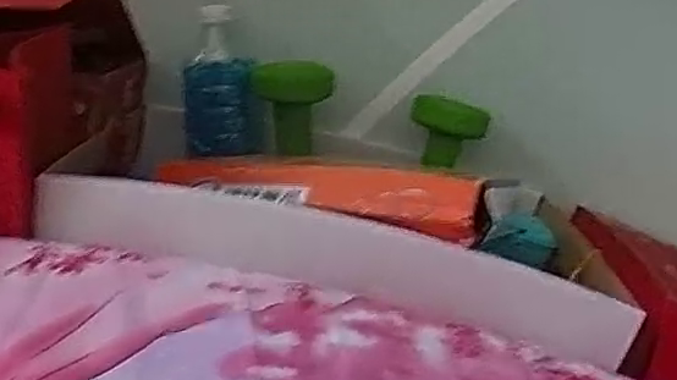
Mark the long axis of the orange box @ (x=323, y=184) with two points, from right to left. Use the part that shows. (x=486, y=215) and (x=157, y=170)
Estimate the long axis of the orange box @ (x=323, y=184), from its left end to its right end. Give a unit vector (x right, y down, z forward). (0.91, 0.14, -0.40)
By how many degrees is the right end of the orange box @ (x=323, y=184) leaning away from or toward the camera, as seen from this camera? 26° toward the camera
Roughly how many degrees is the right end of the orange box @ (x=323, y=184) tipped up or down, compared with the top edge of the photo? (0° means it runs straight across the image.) 8° down
